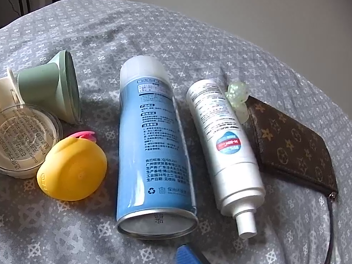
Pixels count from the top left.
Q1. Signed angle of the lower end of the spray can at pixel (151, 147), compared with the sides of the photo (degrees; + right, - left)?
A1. 4

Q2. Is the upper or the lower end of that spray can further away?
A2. Upper.

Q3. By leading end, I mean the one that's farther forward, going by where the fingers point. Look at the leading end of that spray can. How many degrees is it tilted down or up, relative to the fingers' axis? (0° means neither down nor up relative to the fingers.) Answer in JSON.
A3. {"direction": "up", "degrees": 48}

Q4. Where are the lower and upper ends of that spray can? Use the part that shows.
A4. (153, 239) and (141, 55)

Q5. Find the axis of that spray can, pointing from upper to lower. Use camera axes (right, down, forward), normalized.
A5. x=0.12, y=0.77, z=-0.63

